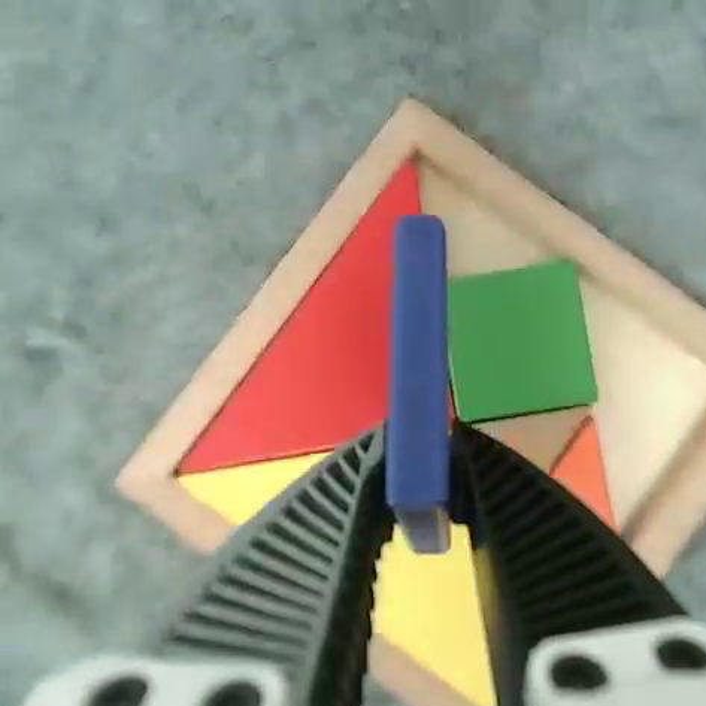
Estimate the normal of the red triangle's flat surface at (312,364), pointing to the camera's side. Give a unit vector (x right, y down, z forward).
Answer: x=-0.17, y=-0.10, z=-0.98
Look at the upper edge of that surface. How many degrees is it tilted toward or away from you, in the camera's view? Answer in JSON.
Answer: {"direction": "away", "degrees": 5}
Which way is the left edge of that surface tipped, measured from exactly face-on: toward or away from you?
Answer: Away
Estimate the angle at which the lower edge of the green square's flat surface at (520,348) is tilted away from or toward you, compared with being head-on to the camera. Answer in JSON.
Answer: {"direction": "toward", "degrees": 5}
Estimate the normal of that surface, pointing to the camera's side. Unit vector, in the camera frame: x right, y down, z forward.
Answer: x=-0.16, y=-0.09, z=-0.98
